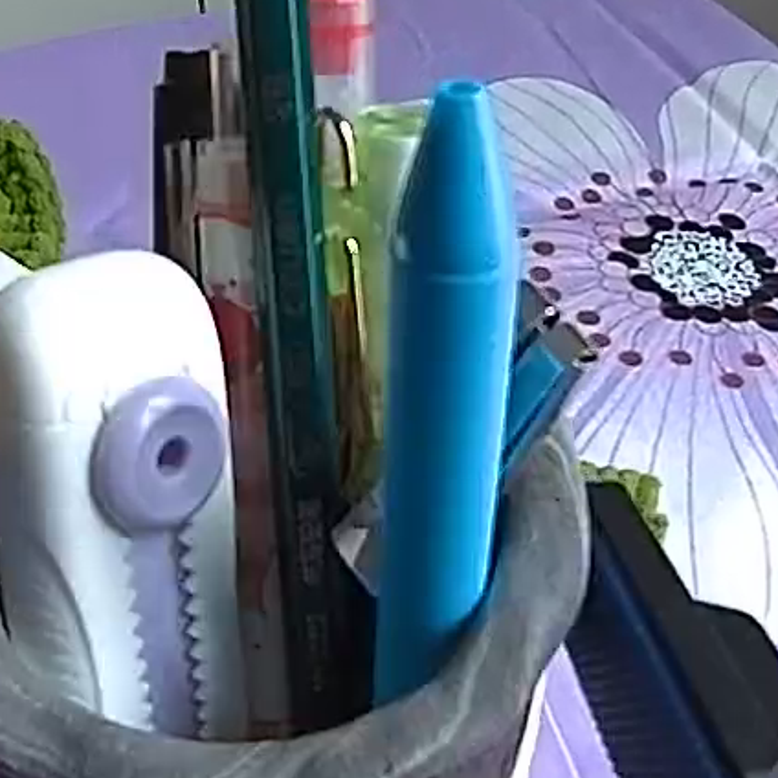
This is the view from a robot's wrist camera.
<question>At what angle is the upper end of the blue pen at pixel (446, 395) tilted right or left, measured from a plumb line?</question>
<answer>right by 1°</answer>
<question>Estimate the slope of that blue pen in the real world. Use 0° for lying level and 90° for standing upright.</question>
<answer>81°</answer>
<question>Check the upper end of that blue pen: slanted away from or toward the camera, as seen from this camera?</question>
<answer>toward the camera</answer>
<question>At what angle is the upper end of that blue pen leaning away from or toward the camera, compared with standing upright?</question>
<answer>away from the camera by 9°</answer>
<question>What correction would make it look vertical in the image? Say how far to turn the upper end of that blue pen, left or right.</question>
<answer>turn it left by 5°</answer>
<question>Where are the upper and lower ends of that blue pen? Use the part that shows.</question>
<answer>(466, 81) and (416, 706)</answer>
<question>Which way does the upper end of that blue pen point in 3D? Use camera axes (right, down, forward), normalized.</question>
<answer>(0.03, -0.82, -0.57)</answer>
